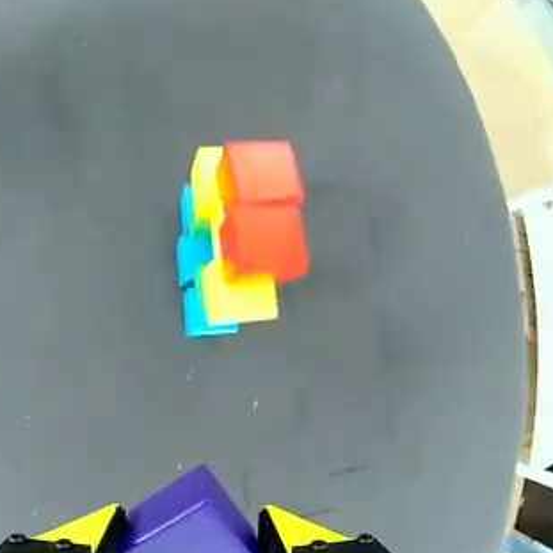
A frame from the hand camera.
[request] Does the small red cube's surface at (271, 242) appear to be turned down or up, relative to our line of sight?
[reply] Up
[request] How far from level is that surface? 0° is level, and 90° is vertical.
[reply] 2°
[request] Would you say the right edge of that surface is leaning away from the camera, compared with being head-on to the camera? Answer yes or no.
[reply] Yes
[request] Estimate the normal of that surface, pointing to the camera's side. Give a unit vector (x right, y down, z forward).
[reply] [0.29, -0.14, -0.95]
